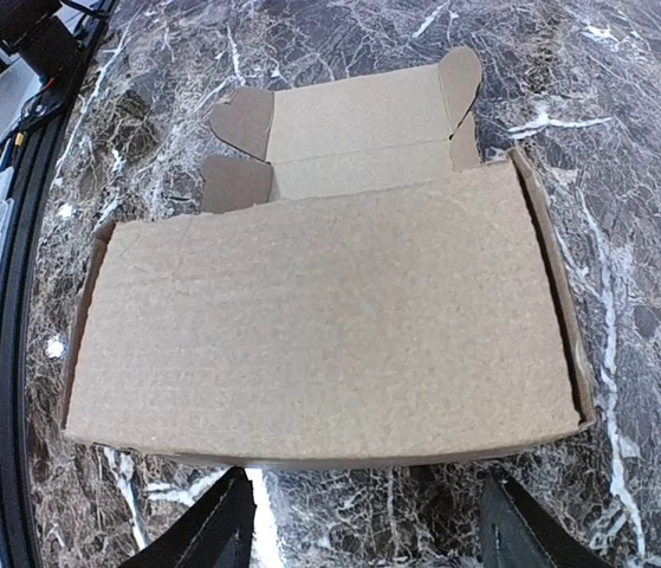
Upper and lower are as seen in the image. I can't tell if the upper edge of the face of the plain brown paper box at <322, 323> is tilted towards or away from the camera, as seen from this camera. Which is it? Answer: away from the camera
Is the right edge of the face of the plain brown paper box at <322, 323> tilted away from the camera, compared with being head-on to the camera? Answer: no
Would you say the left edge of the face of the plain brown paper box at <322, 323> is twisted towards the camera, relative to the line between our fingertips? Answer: no
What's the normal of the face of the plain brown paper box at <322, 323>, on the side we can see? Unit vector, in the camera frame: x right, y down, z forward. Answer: (-0.23, -0.47, -0.85)
